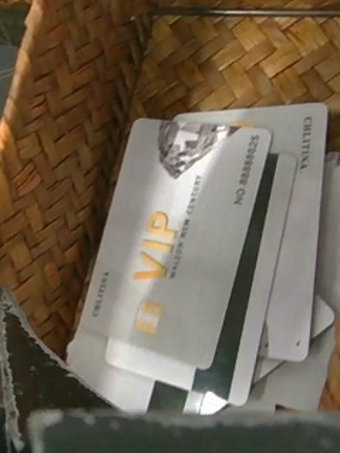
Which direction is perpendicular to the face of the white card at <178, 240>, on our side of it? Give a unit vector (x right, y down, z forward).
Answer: (-0.37, -0.19, -0.91)
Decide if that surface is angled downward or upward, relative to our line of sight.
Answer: Upward
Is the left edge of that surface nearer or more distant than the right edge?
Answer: More distant
